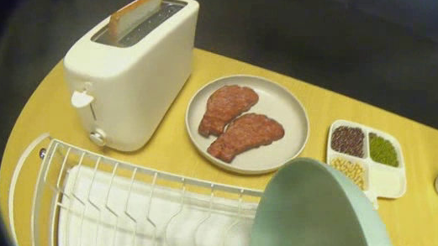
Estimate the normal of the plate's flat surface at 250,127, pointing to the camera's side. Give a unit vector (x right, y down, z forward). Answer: [0.09, -0.62, -0.78]
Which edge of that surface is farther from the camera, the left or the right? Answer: the right edge
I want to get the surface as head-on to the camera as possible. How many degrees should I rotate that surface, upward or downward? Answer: turn it 38° downward
